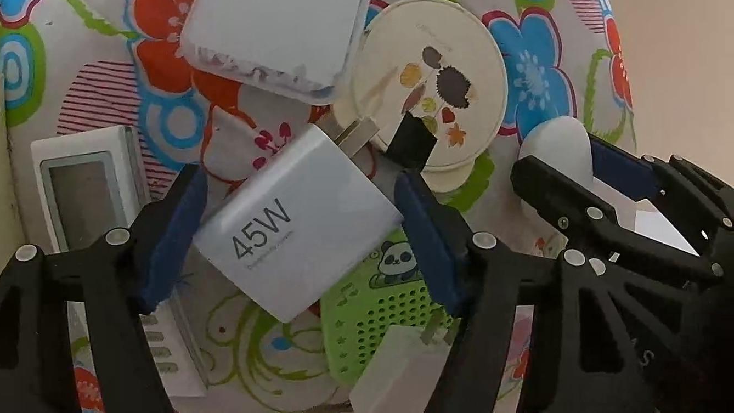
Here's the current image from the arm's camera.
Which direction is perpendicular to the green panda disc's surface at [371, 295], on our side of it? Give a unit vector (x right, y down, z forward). [0.28, 0.23, -0.93]
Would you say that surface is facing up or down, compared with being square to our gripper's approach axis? Up.
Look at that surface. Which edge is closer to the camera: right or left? Left.
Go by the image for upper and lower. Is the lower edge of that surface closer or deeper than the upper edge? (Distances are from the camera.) Deeper.
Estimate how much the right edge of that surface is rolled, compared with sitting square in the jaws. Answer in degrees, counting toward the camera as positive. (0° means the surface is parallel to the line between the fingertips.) -4
